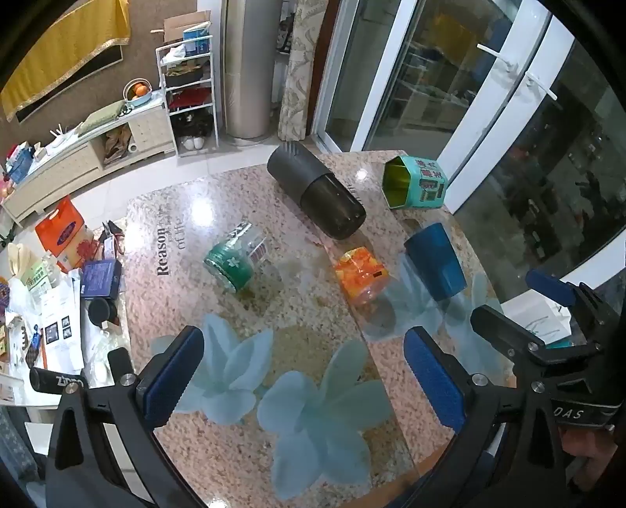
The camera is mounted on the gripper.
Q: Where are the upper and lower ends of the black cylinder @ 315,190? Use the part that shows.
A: 276,148 and 352,233
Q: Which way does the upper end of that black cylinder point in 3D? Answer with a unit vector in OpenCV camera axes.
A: (-0.62, -0.77, 0.14)
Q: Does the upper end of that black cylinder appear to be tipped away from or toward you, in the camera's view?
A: Away from me
